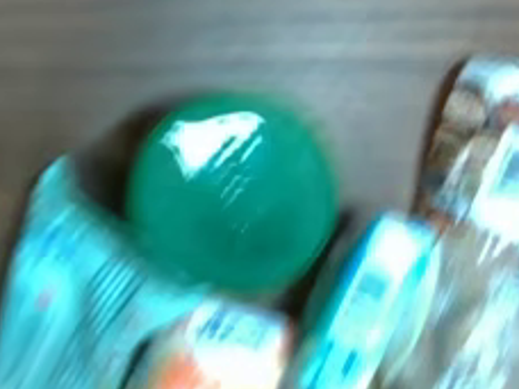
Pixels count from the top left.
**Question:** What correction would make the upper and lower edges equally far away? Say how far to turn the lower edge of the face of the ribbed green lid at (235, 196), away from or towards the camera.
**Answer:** Turn it towards the camera by 7 degrees.

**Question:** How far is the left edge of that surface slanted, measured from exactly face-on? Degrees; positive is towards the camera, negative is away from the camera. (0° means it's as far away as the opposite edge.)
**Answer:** 7

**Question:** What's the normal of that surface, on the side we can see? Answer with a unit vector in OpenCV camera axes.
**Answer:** (0.15, 0.11, -0.98)

